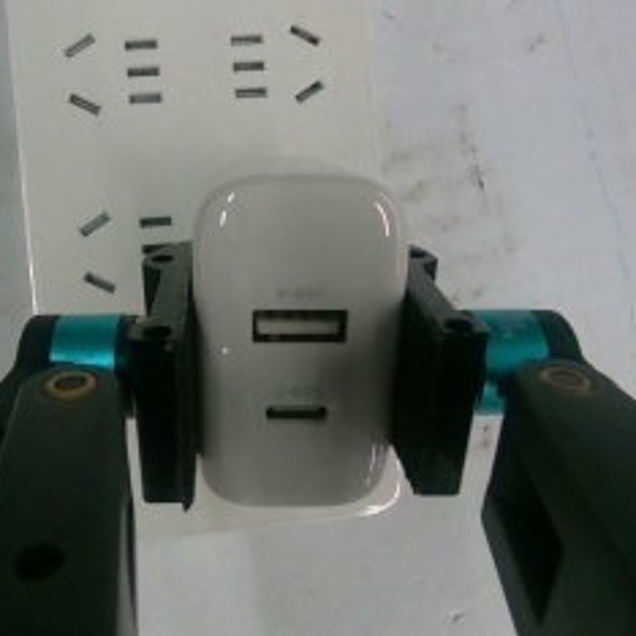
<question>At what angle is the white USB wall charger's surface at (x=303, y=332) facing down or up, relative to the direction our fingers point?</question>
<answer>4 deg up.</answer>
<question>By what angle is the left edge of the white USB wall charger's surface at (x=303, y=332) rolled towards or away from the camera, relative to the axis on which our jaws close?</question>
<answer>0 deg.</answer>
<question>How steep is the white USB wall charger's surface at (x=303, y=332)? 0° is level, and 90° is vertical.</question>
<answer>14 deg.</answer>
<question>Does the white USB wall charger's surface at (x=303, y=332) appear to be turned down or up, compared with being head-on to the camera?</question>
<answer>Down.</answer>
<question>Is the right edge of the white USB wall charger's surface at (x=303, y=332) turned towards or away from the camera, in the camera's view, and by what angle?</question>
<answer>6 deg away.</answer>
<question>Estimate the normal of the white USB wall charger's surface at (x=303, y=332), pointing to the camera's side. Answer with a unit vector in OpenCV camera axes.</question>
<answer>[0.13, 0.24, -0.96]</answer>
